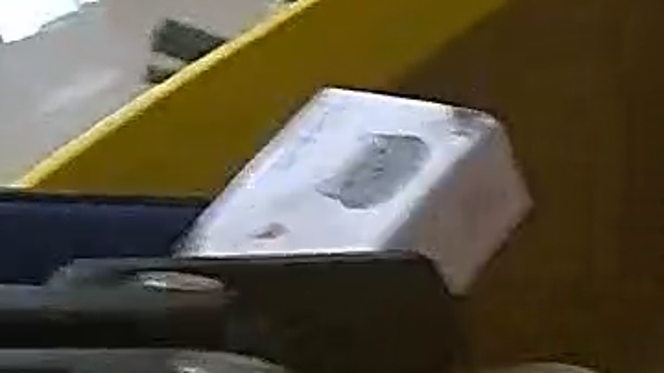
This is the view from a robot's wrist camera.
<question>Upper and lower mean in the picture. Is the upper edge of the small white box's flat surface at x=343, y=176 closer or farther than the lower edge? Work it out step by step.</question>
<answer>Normal (right, down, forward): x=-0.29, y=-0.79, z=-0.55
Result: farther</answer>
